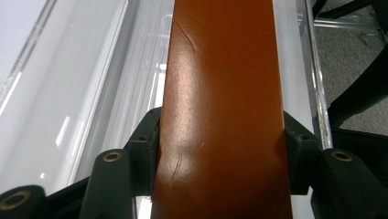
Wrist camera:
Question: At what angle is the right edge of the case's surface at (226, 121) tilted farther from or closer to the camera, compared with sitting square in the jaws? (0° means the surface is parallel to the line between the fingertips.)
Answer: closer by 3 degrees

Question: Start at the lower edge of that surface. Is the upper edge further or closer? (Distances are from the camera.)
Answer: further

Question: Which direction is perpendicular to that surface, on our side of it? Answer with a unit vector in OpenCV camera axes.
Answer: (-0.05, -0.30, -0.95)

